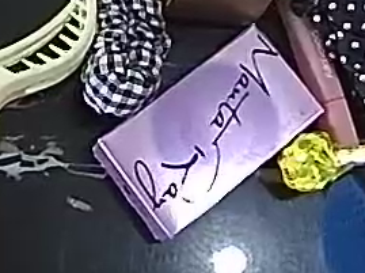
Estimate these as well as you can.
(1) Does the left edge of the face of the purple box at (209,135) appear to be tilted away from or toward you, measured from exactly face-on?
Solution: Toward me
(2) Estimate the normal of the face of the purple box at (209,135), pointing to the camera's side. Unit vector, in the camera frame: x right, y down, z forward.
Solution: [0.30, -0.21, -0.93]
